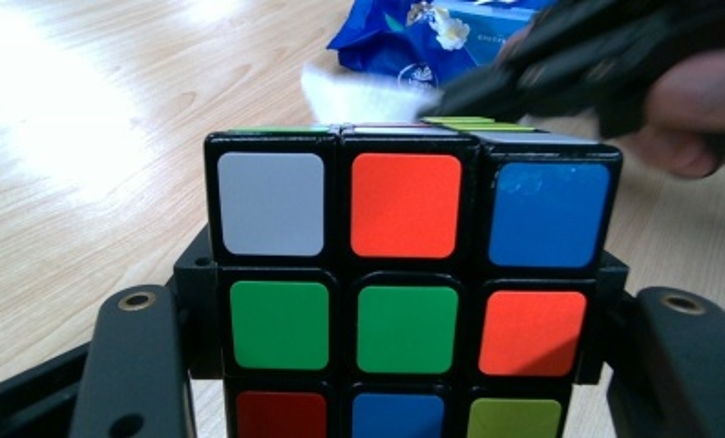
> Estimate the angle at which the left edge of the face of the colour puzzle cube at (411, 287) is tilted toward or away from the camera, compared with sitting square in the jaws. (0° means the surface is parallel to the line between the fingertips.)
away from the camera by 4 deg
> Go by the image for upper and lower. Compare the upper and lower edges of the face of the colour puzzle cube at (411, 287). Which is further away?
the lower edge
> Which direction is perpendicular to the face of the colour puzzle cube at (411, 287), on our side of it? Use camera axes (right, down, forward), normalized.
[-0.02, 0.22, -0.98]
